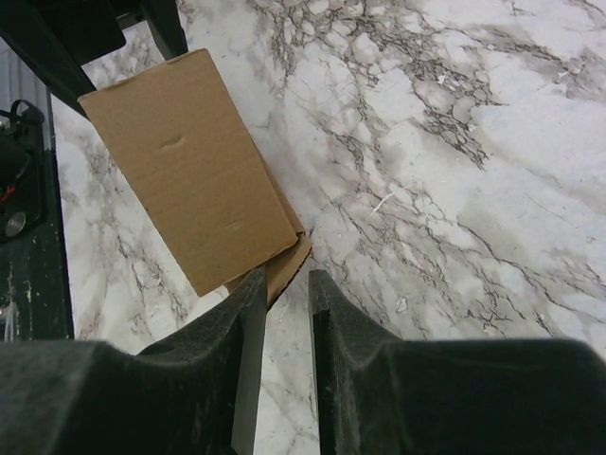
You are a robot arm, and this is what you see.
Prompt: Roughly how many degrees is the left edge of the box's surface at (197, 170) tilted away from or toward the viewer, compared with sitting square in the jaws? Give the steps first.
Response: Normal (right, down, forward): [0.31, 0.17, -0.94]
Line between the fingertips: [1.00, -0.01, 0.01]
Result: 17 degrees toward

